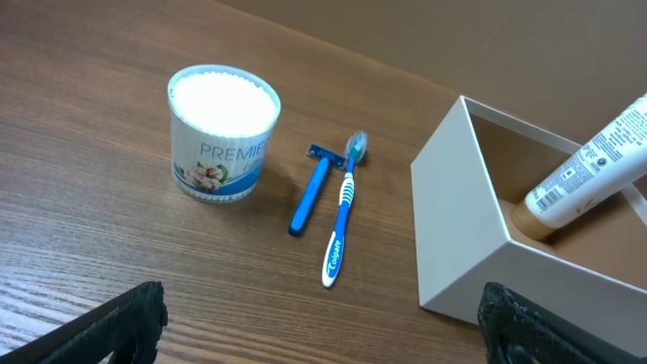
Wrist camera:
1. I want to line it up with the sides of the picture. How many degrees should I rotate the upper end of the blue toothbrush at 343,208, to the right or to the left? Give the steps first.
Ends: upper 358,130; lower 328,288
Result: Turn it 11° left.
